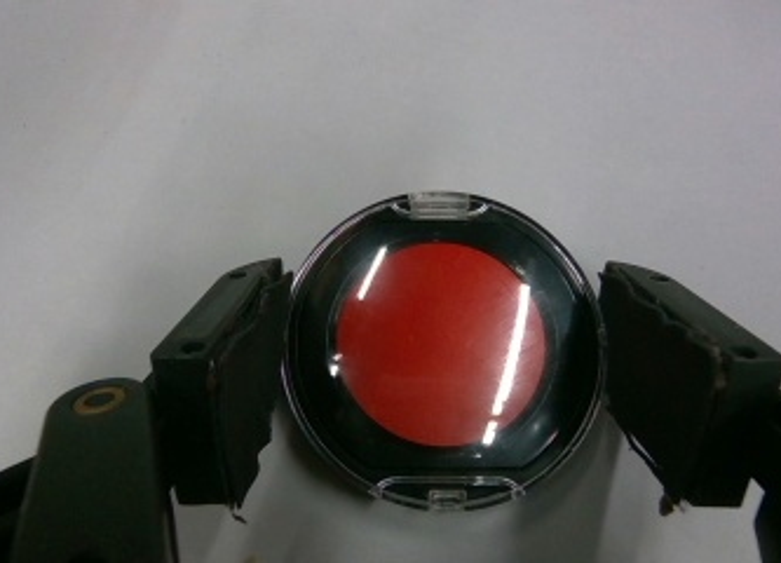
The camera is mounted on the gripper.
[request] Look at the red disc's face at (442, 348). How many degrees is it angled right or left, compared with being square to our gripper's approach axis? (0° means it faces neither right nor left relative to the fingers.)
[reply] 0°
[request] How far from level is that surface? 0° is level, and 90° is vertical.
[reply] 4°
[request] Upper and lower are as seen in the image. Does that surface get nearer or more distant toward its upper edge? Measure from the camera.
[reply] More distant
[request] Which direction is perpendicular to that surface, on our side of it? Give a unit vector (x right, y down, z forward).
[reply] (0.00, -0.28, -0.96)
